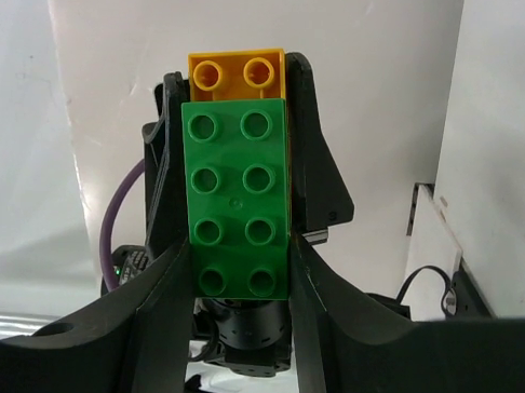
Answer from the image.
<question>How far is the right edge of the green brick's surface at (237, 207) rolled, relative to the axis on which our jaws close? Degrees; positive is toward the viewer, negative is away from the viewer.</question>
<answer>6</answer>
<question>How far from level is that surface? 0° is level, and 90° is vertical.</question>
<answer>89°</answer>
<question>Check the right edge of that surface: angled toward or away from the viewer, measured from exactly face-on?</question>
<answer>Toward the viewer</answer>
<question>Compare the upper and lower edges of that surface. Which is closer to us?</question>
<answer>The upper edge</answer>
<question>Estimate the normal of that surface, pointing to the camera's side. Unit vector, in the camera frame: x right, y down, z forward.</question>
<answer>x=-0.09, y=0.16, z=-0.98</answer>
